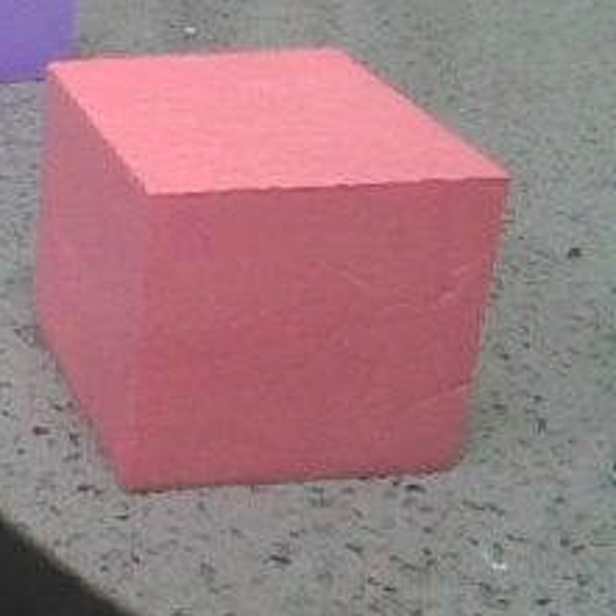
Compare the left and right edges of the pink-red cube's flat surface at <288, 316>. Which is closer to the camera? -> Left
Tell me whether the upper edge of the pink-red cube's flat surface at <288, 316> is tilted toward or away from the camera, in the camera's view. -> Toward
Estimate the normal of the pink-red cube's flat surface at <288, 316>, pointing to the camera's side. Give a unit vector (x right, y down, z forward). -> [0.38, 0.51, -0.77]
